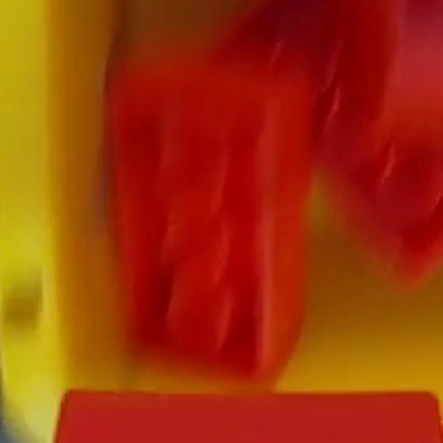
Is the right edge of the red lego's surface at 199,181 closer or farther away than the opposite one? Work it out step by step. Normal (right, down, forward): x=-0.21, y=0.41, z=-0.89
Result: closer
